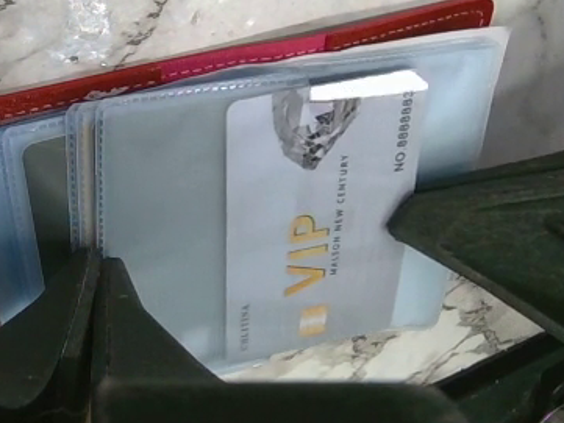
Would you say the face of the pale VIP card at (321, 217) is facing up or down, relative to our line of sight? down
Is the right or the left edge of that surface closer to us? the left edge
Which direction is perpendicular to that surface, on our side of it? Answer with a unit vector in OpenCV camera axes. x=0.44, y=0.50, z=-0.75
